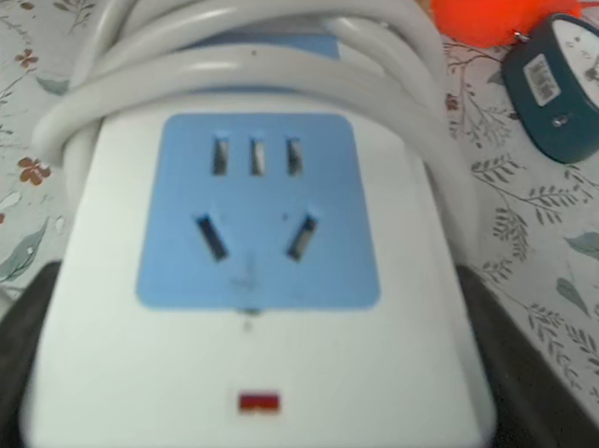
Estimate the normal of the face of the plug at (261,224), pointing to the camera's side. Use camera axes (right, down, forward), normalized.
x=0.09, y=-0.50, z=-0.86
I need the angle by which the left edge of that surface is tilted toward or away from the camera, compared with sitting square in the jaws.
toward by 2 degrees
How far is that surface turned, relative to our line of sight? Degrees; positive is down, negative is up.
-30
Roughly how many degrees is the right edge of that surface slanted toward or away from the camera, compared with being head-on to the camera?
away by 3 degrees
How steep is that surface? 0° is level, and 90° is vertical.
15 degrees
